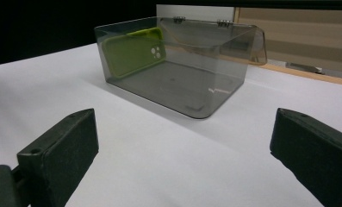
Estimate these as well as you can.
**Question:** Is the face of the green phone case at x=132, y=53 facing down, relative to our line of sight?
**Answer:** Yes

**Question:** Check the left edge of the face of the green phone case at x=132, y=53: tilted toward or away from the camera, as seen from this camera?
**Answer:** Away

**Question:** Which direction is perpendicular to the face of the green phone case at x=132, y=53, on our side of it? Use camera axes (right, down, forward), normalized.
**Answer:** x=-0.62, y=0.43, z=-0.66

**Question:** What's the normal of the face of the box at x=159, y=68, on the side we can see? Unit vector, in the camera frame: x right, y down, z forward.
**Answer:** x=-0.61, y=0.44, z=-0.66

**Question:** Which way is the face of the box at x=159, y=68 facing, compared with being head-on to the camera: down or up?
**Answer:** Down

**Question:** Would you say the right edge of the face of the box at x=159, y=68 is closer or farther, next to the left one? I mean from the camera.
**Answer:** Closer

